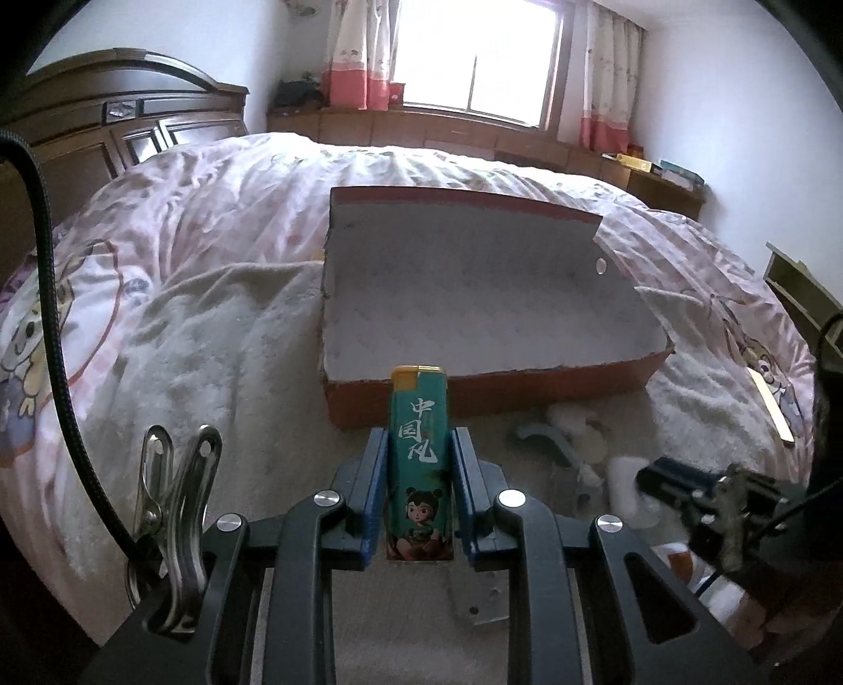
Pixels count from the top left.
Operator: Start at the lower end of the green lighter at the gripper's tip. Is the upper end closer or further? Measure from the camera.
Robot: further
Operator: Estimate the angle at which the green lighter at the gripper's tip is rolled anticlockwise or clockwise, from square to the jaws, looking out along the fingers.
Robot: 0°
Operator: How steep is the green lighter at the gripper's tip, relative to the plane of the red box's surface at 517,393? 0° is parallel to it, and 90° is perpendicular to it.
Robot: 77°
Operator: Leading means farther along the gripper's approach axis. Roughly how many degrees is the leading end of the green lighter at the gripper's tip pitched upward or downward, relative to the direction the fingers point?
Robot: 46° upward
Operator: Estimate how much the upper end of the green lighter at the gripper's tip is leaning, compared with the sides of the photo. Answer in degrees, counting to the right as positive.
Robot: 0
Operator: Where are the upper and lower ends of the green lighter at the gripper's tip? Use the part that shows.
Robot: 419,365 and 418,561
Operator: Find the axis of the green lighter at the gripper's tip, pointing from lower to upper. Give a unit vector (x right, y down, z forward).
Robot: (0.01, -0.86, 0.51)
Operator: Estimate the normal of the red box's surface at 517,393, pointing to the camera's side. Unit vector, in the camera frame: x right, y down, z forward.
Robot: (0.15, 0.75, -0.64)
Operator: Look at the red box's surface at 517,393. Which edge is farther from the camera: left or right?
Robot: the right edge
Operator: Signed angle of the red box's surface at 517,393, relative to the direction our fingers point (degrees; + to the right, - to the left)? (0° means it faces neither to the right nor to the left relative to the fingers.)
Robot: 10
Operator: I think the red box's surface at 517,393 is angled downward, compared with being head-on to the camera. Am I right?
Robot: yes
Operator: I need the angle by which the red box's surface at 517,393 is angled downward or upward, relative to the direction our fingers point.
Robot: 36° downward
